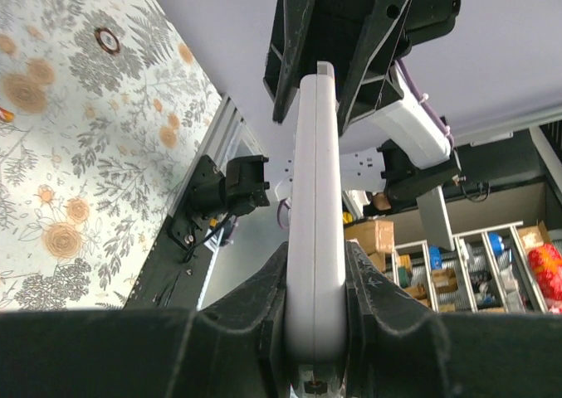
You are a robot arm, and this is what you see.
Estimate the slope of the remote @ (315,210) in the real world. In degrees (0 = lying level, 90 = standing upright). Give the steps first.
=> Ends: lower (316,361); upper (315,62)
Axis, upper to lower (right, down, forward): x=-0.06, y=0.75, z=-0.65
Up: x=0.88, y=-0.24, z=-0.41
Result: 2°
